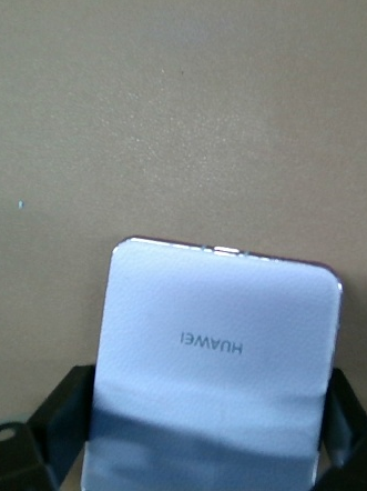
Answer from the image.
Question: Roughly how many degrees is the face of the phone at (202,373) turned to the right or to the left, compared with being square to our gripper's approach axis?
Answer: to the left by 4 degrees

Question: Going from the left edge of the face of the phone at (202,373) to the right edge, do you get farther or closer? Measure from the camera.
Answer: closer

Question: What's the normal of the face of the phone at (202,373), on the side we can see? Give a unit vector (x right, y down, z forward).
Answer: (-0.20, 0.01, -0.98)

